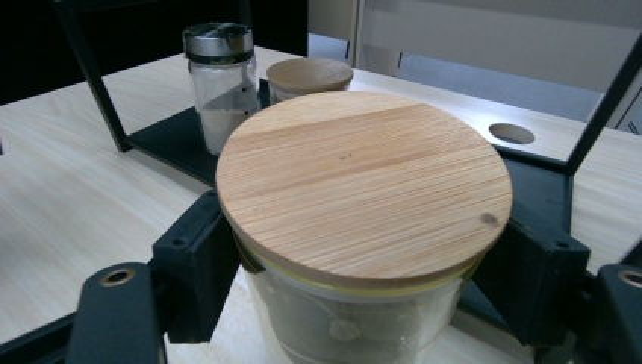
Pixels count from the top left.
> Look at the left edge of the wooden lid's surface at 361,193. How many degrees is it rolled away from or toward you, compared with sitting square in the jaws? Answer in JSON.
{"direction": "toward", "degrees": 2}
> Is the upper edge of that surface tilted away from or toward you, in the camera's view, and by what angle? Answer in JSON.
{"direction": "away", "degrees": 43}
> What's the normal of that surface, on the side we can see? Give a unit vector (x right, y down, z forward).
[0.05, -0.70, -0.71]
